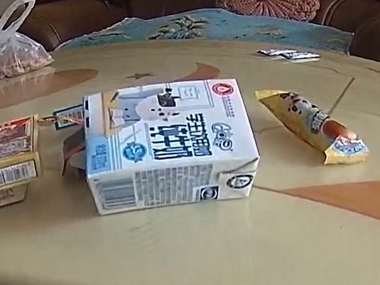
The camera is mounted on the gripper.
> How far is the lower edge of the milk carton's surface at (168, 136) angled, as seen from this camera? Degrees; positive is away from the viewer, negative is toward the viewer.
-40
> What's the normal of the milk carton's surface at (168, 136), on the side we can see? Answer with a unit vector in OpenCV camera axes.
[0.03, -0.64, -0.77]
